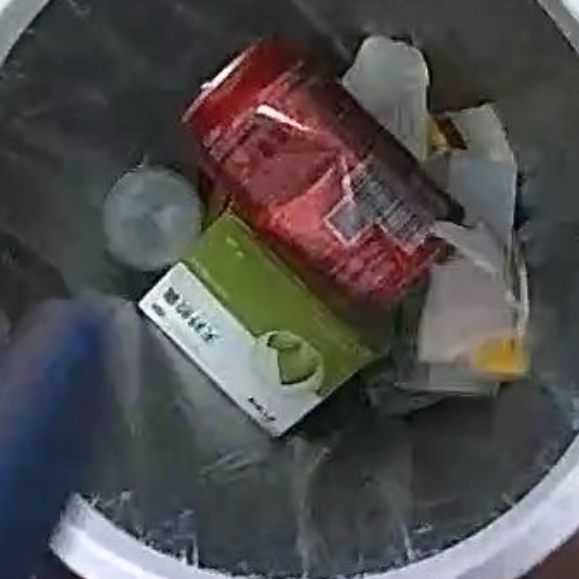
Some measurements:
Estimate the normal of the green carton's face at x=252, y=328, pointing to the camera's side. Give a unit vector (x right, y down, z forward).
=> [-0.29, 0.31, -0.90]
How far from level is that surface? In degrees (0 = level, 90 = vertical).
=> 15 degrees
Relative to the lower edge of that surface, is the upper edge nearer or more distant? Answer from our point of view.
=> nearer
